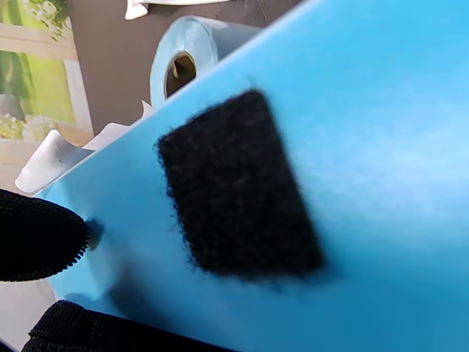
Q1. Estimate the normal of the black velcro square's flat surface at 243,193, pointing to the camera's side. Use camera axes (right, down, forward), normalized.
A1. (-0.49, 0.19, -0.85)

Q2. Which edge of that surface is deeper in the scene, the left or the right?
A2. the left edge

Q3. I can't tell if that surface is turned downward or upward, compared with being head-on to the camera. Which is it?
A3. downward

